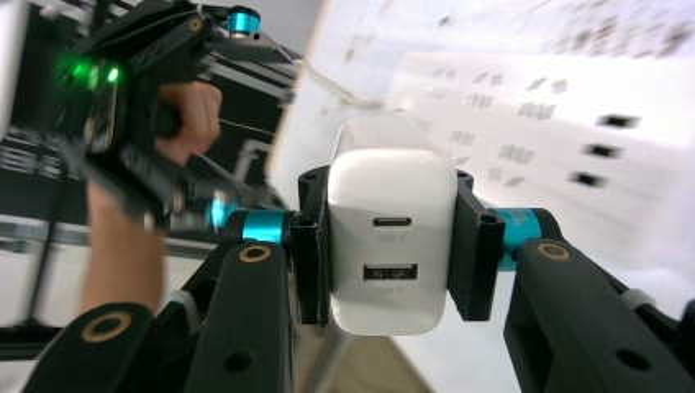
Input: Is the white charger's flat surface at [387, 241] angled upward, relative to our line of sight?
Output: no
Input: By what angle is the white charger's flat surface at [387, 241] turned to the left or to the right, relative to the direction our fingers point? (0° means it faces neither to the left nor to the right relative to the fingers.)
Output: left by 2°
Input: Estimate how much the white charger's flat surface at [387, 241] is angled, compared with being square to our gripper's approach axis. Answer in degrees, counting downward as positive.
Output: -2
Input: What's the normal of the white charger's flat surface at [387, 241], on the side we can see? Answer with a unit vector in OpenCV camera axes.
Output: x=-0.02, y=0.27, z=-0.96
